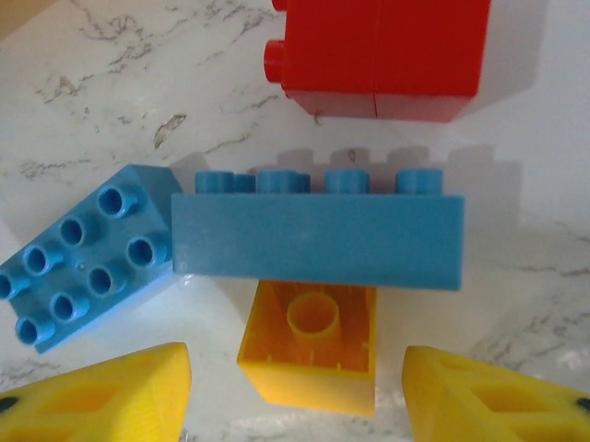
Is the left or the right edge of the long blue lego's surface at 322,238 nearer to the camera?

the right edge

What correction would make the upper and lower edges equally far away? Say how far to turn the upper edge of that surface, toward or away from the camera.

turn it away from the camera by 8°

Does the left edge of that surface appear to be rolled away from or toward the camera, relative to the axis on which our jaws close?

away from the camera

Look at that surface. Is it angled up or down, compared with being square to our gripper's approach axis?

up

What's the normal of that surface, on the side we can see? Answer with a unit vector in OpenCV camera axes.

[-0.23, 0.09, -0.97]

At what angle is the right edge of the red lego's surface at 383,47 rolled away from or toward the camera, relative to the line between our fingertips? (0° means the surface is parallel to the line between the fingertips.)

toward the camera by 13°

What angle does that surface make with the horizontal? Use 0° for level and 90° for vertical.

5°

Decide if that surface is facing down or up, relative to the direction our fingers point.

up

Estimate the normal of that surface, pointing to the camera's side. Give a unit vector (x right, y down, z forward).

[-0.24, 0.17, -0.96]

